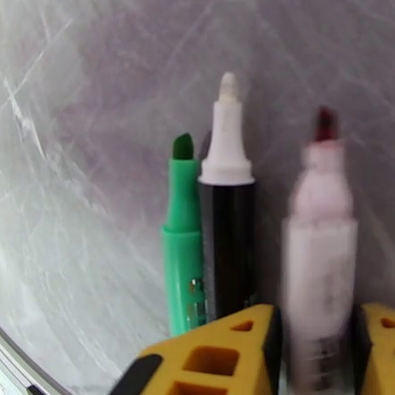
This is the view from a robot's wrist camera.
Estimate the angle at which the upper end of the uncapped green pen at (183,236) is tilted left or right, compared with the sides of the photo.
0°
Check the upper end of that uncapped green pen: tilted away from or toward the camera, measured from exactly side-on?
toward
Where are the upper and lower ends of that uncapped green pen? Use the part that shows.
(187,133) and (187,336)
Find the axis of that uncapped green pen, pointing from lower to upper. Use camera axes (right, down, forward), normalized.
x=0.05, y=-0.98, z=-0.17
